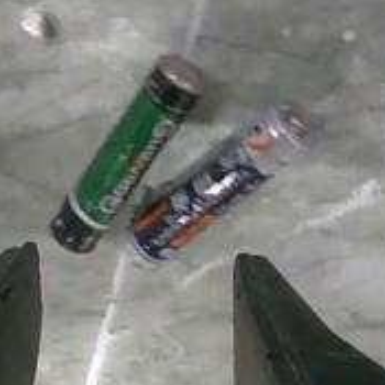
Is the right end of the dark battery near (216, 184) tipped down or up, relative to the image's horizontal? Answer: Up.
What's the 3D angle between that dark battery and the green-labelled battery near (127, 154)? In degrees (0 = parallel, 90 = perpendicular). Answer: 13 deg.
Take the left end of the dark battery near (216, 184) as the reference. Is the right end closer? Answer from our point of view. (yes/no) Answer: Yes.
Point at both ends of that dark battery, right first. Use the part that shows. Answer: (301, 118) and (132, 249)
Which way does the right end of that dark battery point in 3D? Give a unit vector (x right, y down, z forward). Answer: [0.67, -0.53, -0.52]
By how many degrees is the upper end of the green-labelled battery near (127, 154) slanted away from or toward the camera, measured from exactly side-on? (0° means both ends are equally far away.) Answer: 33 deg toward.
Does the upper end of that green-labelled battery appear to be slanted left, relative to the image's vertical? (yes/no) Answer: No.
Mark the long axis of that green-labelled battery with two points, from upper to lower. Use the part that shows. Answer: (189, 62) and (64, 247)
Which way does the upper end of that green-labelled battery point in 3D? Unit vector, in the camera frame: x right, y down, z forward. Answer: [0.51, -0.68, -0.52]
